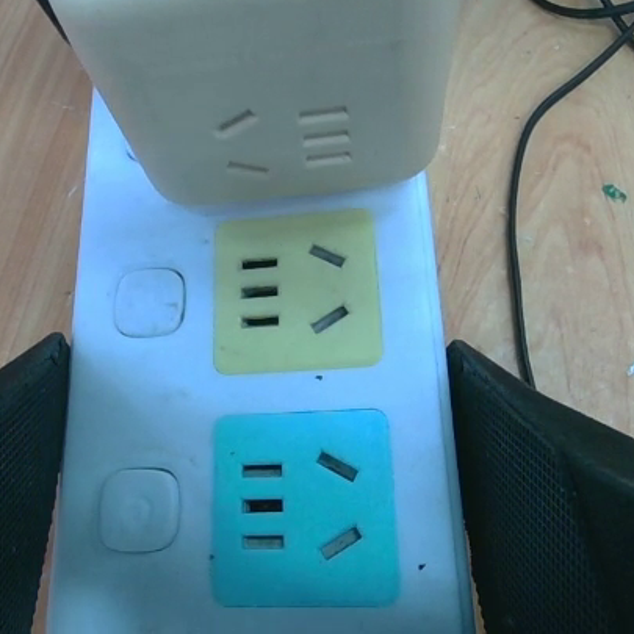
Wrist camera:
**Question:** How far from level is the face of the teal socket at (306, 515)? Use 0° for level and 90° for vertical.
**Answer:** 2 degrees

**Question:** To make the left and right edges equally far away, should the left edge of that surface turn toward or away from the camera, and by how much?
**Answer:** Turn it toward the camera by 7 degrees

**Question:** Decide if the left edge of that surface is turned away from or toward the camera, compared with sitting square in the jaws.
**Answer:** Away from the camera

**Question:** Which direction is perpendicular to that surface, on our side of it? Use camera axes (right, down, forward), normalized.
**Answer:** [-0.11, -0.28, -0.95]

